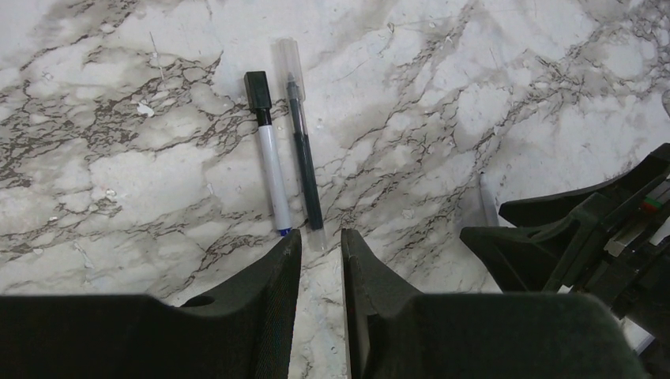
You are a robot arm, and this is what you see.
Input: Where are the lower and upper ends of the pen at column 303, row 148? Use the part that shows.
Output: column 319, row 250 and column 286, row 38
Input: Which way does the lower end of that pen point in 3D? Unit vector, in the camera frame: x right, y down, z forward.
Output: (0.15, 0.99, 0.08)
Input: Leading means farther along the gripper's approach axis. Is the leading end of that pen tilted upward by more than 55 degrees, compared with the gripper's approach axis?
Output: No.
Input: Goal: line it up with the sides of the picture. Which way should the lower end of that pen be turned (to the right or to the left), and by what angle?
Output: Turn it 9 degrees left.
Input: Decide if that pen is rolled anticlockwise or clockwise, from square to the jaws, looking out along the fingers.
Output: Anticlockwise.
